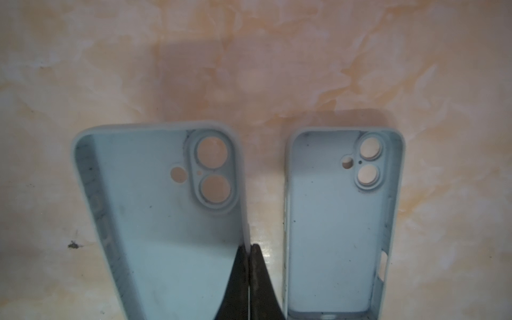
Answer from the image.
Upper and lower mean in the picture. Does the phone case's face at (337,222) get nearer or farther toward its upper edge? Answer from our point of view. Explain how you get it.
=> Normal (right, down, forward): (0.03, 0.21, -0.98)
Result: nearer
